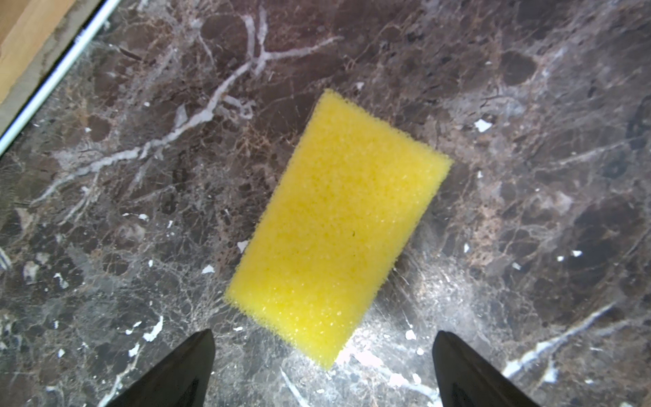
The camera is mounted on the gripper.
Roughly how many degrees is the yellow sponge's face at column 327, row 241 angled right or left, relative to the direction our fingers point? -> Left by 10 deg
